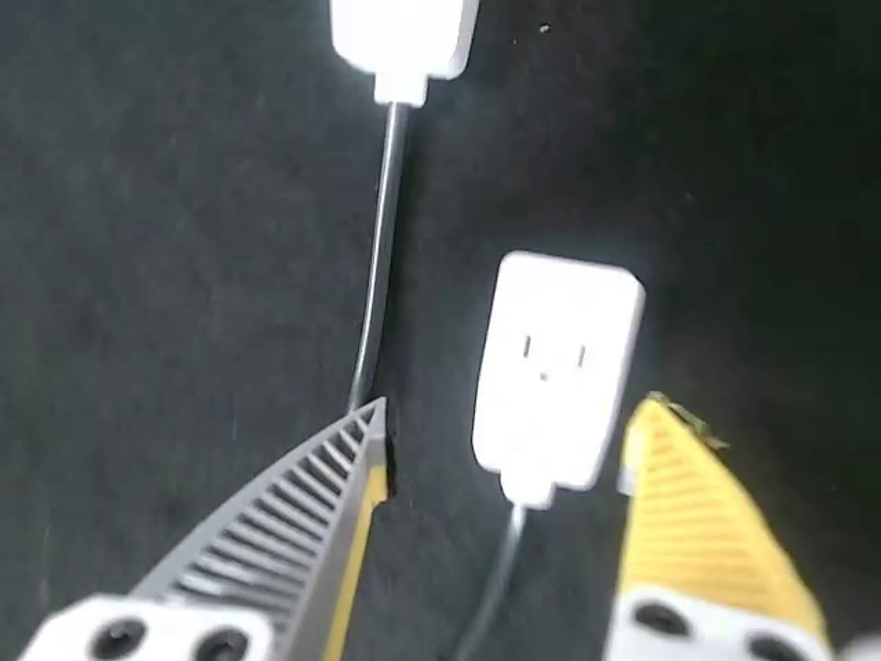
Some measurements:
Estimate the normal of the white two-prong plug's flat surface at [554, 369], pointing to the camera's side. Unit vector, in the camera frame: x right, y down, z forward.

[-0.27, 0.16, -0.95]

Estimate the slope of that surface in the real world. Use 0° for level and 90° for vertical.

3°

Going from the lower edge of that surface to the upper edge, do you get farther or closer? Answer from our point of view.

Closer

